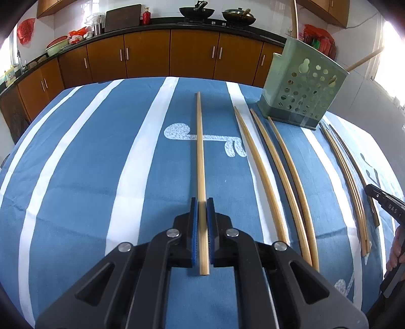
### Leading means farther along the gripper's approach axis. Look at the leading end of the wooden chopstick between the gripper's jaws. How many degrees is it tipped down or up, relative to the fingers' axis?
35 deg up

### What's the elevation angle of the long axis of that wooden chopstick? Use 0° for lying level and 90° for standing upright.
1 deg

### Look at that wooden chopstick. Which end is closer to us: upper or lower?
lower

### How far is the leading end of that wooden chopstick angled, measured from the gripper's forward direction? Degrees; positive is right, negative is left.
-2

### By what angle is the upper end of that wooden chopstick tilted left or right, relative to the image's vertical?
2 deg left

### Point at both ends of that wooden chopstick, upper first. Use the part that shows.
(198, 91) and (204, 275)

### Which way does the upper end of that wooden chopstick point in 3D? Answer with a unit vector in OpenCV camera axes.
x=-0.03, y=-0.77, z=0.64

